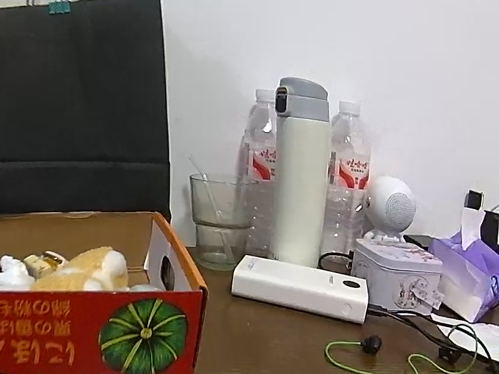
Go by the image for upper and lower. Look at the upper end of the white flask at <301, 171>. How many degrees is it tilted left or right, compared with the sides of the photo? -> 3° right
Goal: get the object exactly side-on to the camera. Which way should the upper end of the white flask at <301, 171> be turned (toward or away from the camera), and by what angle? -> Turn it 7° away from the camera
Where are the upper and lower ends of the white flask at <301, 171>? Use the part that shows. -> <302, 78> and <293, 263>
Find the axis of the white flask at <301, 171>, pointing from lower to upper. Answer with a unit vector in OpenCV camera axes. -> x=0.07, y=-0.98, z=-0.16
